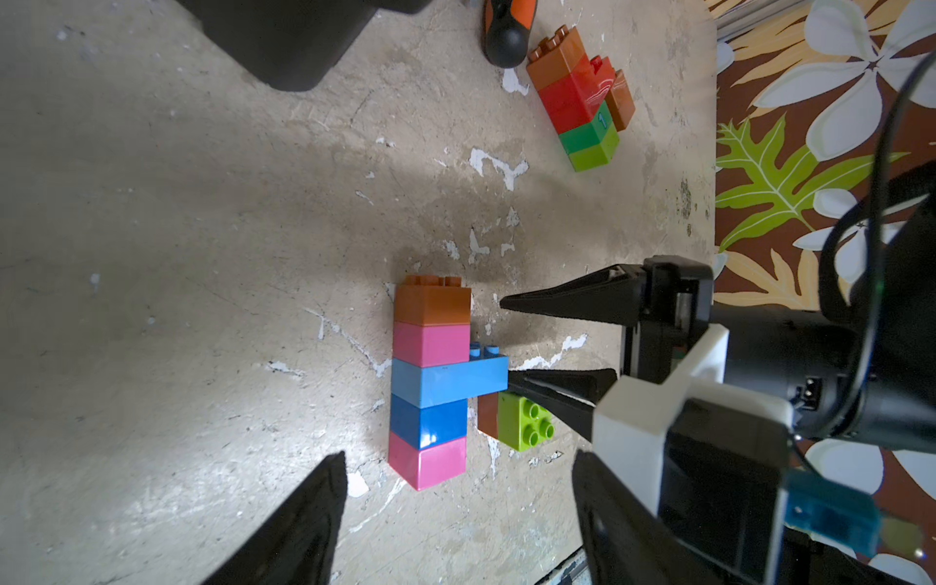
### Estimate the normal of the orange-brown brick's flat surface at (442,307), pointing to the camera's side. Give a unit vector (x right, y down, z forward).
x=0.61, y=0.02, z=-0.80

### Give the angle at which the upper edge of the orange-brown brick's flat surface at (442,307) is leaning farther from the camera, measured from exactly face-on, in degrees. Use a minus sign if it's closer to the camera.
-4

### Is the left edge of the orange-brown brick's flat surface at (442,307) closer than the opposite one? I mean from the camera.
yes

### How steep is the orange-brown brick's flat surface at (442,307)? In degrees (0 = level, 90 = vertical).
3 degrees

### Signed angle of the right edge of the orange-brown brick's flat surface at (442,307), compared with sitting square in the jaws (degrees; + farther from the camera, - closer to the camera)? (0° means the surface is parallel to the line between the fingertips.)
37

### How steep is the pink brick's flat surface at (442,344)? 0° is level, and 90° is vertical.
2 degrees

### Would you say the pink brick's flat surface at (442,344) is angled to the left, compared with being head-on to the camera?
no

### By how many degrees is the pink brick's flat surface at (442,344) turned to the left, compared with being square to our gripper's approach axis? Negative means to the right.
-40

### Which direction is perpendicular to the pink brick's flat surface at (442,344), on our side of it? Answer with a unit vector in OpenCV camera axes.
x=0.61, y=0.02, z=-0.79

